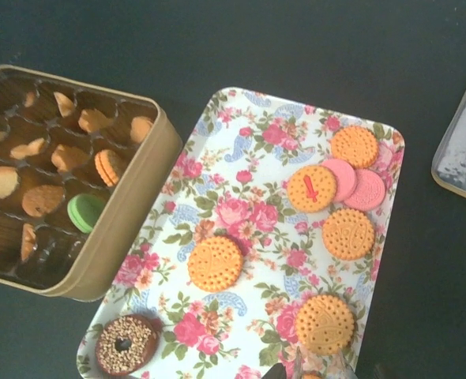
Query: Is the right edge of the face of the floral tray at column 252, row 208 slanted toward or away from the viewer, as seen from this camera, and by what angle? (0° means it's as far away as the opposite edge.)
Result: toward by 10°
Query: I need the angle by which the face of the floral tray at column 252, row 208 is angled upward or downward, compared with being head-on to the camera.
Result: up by 22°
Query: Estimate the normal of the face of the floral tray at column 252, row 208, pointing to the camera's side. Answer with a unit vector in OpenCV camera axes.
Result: x=-0.21, y=-0.41, z=-0.88
